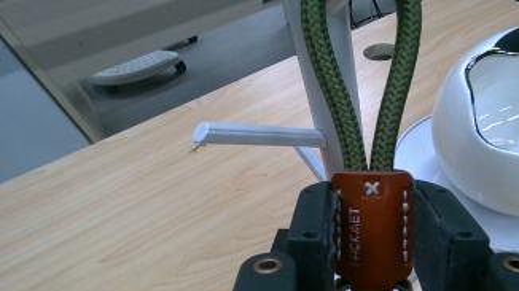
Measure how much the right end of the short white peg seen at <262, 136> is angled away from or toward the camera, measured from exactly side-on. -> away by 44 deg
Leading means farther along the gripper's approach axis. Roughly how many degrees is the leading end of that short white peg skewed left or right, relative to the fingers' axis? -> right by 36 deg
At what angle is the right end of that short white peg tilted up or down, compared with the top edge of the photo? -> down by 4 deg
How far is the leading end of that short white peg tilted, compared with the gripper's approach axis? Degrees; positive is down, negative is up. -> 12
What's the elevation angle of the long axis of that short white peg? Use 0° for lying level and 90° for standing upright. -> 38 deg
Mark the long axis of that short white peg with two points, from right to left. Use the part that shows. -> <325, 140> and <193, 131>
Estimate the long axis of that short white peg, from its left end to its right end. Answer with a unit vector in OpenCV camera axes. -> [0.75, 0.02, 0.67]
